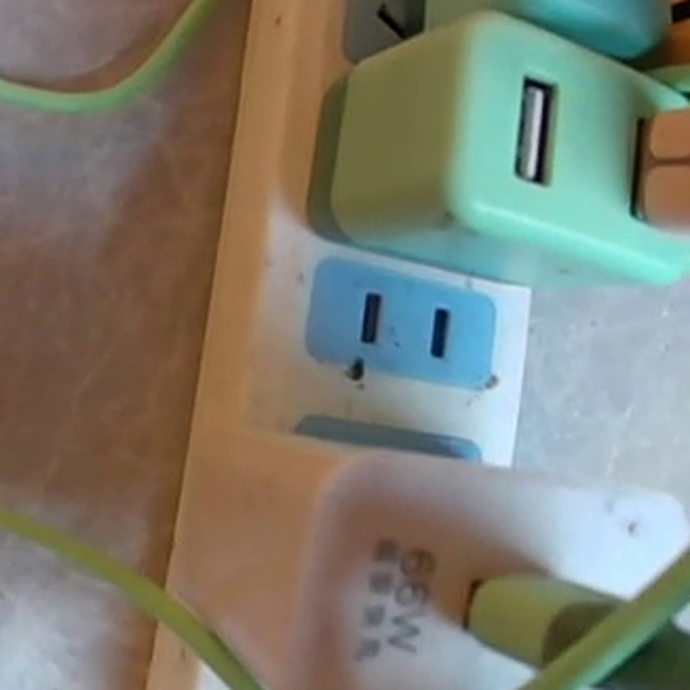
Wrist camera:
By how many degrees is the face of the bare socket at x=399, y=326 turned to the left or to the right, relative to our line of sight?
25° to the right
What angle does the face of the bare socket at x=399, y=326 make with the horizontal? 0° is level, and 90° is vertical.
4°
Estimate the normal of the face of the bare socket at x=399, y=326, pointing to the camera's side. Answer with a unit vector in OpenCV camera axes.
x=0.36, y=0.00, z=-0.93
